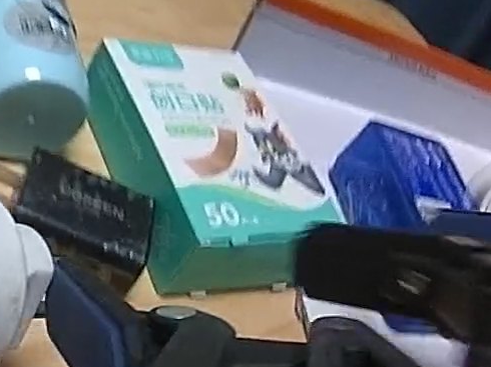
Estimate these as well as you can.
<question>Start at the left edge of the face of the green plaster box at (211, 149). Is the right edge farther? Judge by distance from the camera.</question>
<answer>yes</answer>
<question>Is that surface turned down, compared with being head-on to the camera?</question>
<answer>no</answer>
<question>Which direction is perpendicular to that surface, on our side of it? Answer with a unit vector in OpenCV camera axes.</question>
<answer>(0.48, -0.66, -0.58)</answer>
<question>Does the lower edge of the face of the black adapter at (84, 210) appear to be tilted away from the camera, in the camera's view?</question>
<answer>no</answer>
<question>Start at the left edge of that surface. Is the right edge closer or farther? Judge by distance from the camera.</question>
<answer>farther</answer>
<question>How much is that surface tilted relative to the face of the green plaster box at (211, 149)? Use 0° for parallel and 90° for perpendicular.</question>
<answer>3 degrees</answer>
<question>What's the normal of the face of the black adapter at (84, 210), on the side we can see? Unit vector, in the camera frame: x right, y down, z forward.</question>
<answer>(0.53, -0.64, -0.56)</answer>
